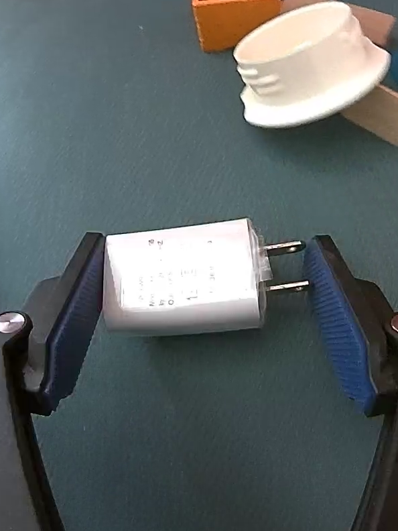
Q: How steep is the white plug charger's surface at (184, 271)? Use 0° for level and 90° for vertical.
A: 8°
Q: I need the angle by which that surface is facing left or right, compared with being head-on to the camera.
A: Left by 11°
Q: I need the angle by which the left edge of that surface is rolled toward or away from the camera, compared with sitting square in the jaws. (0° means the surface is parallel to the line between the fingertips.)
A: Away from the camera by 9°
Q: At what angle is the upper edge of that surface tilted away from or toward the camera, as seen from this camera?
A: Away from the camera by 15°
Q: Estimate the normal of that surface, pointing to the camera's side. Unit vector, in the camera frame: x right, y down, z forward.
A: [-0.16, -0.26, -0.95]
